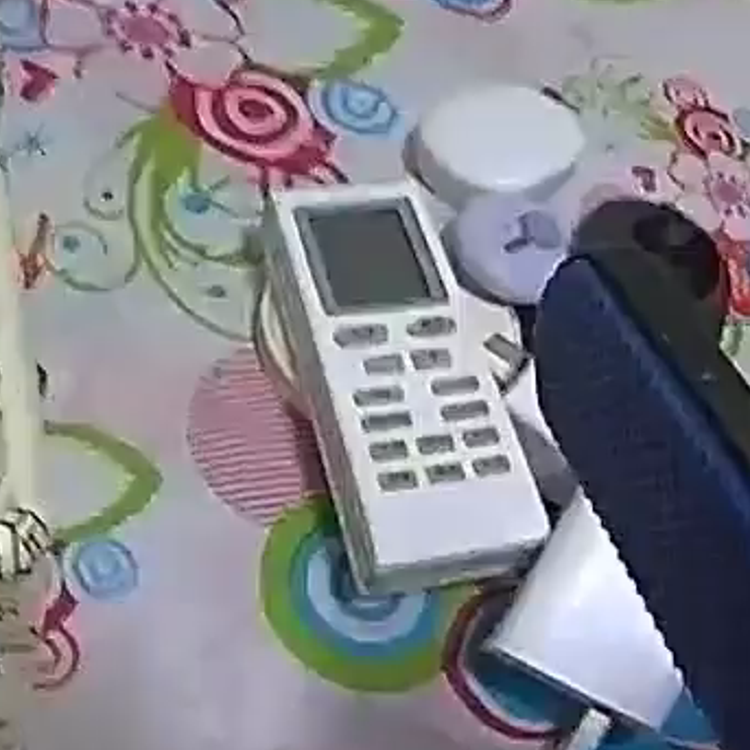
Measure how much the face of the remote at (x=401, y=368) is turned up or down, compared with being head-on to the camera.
up by 38°
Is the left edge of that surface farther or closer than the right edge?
closer
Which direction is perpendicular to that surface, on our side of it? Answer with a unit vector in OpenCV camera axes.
x=0.21, y=-0.59, z=-0.78
